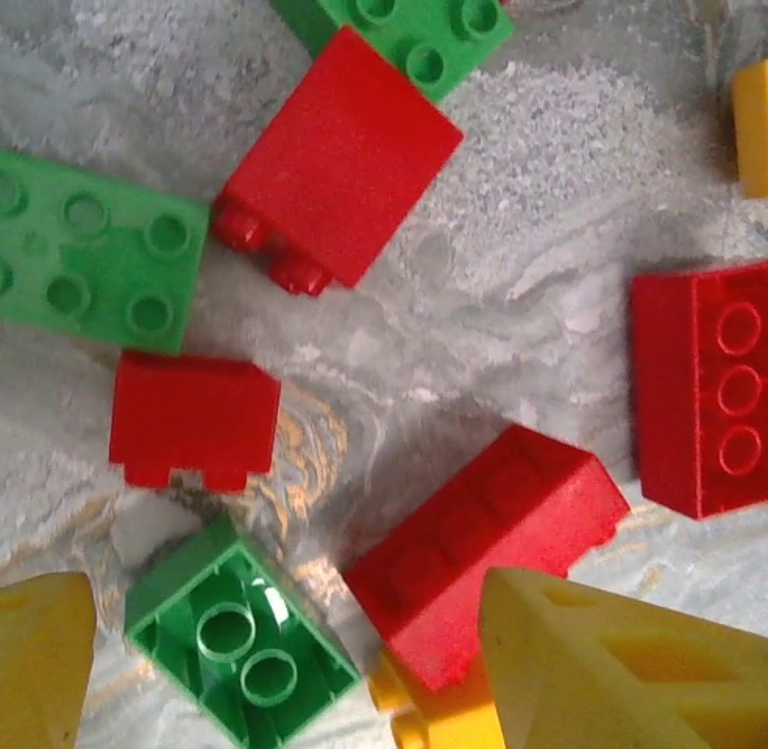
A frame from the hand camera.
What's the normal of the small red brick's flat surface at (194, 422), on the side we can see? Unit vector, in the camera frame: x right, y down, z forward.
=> (0.35, 0.16, -0.92)
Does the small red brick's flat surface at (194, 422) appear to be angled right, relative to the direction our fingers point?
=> yes
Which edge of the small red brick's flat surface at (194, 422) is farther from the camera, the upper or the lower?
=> lower
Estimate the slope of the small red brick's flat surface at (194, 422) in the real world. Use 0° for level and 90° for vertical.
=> 1°
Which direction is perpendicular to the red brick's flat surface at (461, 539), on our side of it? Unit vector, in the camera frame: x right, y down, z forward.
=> (-0.55, -0.75, -0.37)
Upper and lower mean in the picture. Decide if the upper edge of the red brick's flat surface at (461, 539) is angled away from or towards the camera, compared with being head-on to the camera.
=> away
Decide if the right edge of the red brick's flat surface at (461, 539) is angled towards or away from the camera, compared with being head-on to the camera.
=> towards
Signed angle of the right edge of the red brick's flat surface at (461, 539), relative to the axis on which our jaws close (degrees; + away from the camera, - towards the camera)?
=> -37
